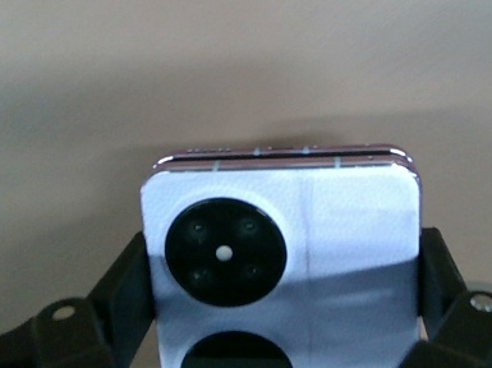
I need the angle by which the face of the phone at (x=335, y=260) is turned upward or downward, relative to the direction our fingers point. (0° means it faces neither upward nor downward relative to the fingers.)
Downward by 1 deg
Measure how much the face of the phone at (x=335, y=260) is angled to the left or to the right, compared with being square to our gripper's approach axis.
To the right by 1 deg
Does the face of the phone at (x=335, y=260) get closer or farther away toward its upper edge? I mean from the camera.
Closer
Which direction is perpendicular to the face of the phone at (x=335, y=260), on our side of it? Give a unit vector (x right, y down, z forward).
(-0.12, 0.37, -0.92)
